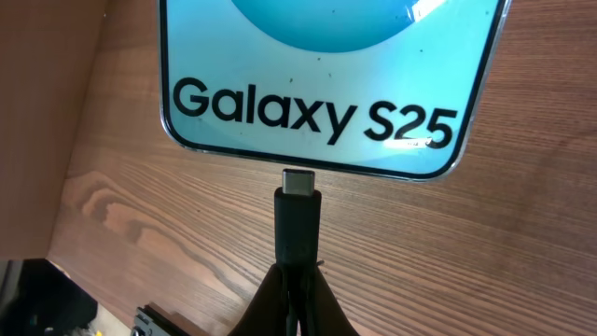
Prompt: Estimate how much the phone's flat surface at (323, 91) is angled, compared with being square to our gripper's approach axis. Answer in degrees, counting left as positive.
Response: 8

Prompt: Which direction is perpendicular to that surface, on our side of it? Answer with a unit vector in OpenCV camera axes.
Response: x=-0.13, y=0.28, z=-0.95

